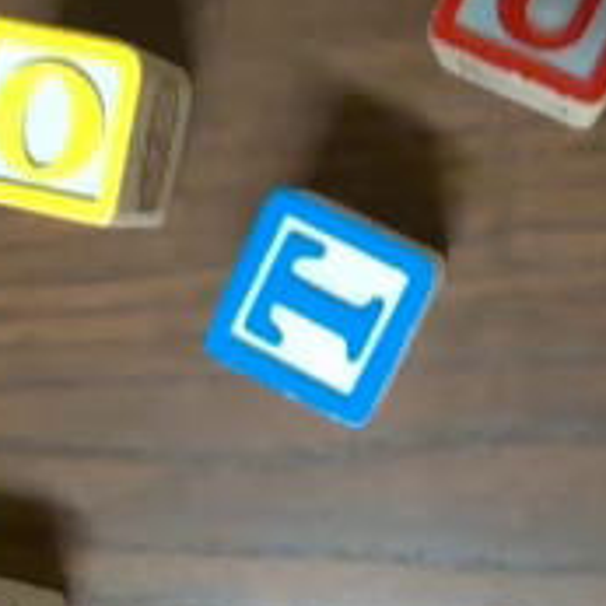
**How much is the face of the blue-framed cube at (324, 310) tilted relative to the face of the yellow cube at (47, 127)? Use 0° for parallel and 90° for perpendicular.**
1 degree

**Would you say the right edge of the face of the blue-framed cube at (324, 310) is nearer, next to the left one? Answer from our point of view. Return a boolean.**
true

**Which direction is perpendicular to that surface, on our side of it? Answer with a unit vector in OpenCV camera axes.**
x=-0.18, y=0.06, z=-0.98

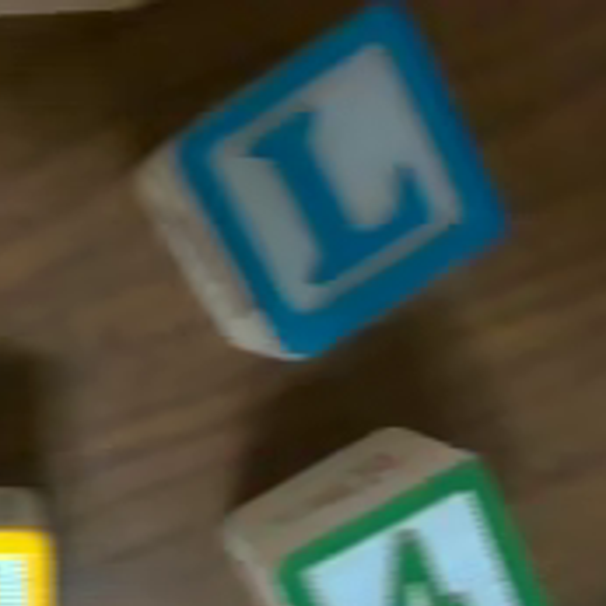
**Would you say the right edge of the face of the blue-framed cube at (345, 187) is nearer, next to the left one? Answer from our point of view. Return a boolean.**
false

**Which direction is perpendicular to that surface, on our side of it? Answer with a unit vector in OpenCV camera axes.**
x=0.25, y=0.02, z=-0.97

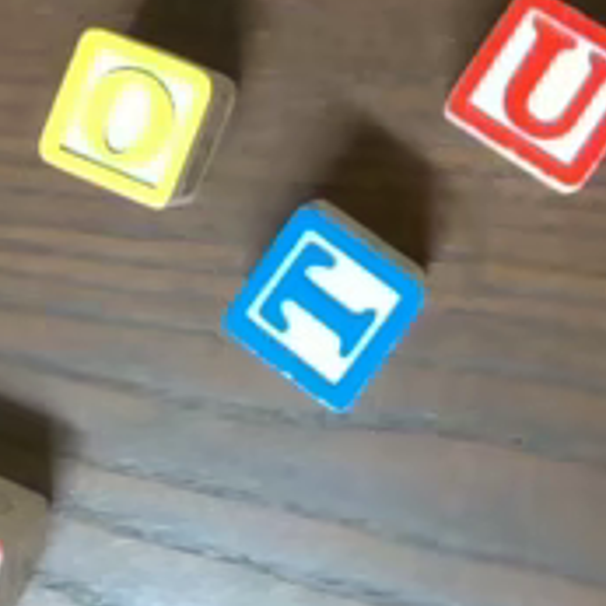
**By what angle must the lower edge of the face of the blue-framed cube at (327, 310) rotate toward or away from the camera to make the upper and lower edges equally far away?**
turn it toward the camera by 8 degrees

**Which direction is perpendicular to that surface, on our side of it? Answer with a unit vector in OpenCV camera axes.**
x=-0.12, y=0.13, z=-0.98

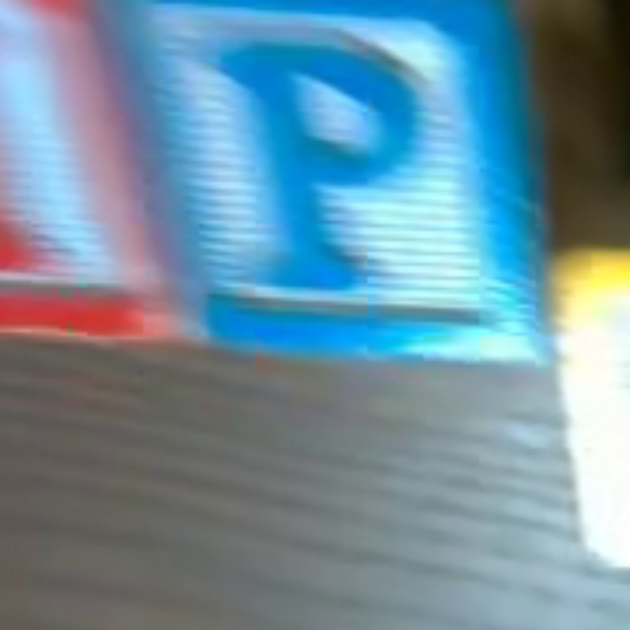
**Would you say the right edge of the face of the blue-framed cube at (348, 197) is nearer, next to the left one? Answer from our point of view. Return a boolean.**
true

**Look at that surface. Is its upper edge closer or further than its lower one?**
closer

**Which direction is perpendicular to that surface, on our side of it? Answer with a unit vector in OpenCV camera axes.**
x=-0.41, y=0.30, z=-0.86

